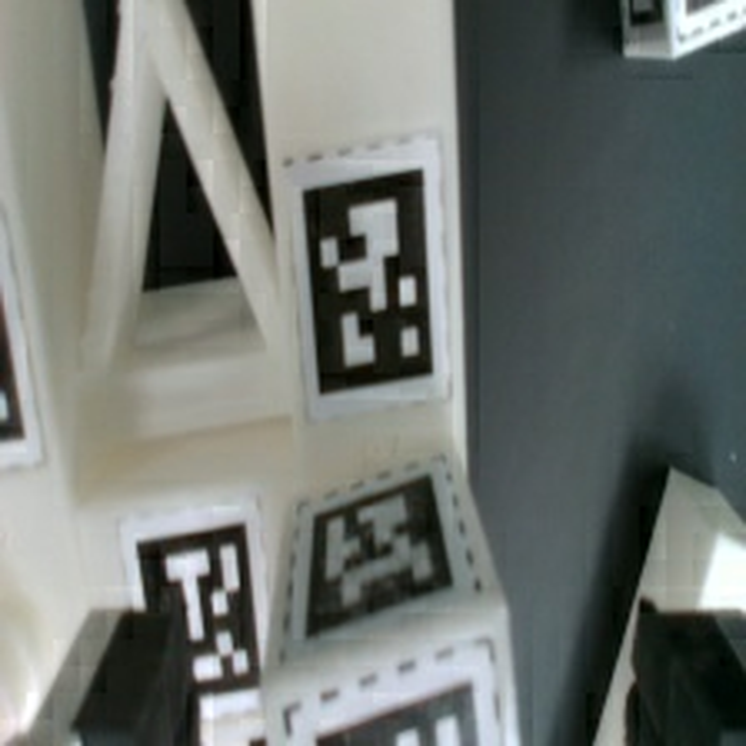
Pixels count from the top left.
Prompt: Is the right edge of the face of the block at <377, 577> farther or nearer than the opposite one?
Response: nearer

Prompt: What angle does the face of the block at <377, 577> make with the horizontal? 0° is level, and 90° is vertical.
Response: 89°

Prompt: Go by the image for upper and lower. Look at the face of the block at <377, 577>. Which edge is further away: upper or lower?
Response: upper

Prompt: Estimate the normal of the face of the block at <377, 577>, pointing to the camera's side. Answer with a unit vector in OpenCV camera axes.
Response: (-0.19, -0.93, -0.33)

